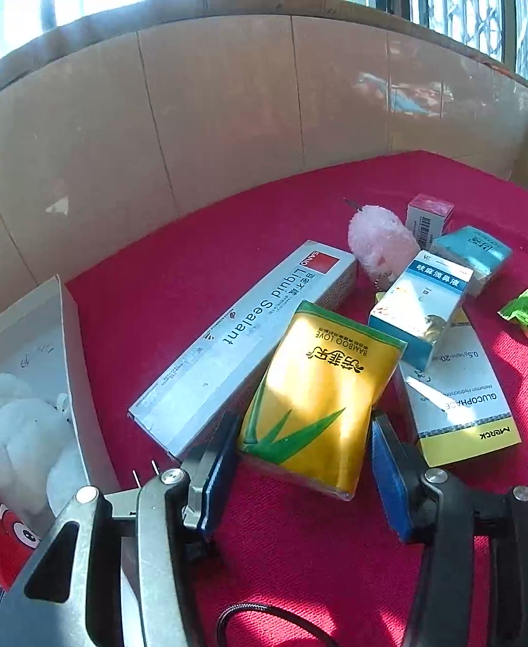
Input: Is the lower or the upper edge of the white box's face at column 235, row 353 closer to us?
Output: the lower edge
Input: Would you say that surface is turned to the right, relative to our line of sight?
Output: nope
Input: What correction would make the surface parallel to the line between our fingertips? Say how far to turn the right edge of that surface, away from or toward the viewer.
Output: turn it away from the viewer by 4°
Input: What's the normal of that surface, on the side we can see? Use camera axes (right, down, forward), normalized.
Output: x=-0.16, y=-0.67, z=-0.73
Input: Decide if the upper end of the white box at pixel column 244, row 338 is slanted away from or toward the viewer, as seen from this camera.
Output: away from the viewer
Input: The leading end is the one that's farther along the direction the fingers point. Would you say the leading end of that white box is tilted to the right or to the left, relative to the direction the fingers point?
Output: to the right
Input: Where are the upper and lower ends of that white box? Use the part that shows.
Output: column 339, row 241 and column 154, row 440
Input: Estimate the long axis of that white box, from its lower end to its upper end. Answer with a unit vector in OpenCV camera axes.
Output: x=0.60, y=-0.64, z=0.47
